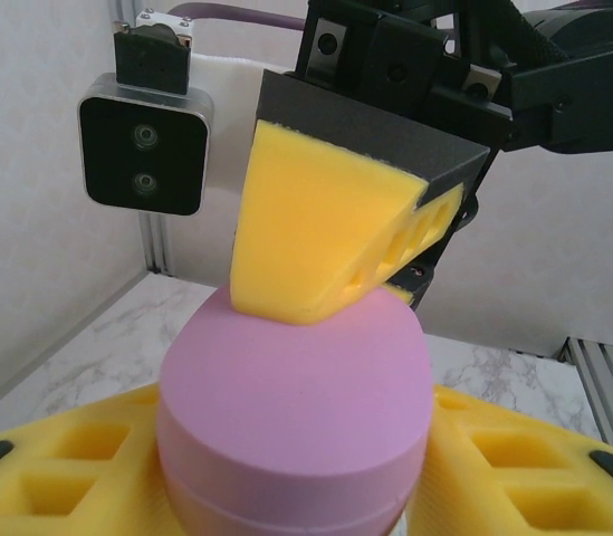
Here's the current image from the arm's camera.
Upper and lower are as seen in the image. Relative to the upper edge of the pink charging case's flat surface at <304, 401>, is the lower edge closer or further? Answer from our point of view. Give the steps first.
Normal (right, down, forward): [0.10, -0.90, -0.42]
Result: Closer.
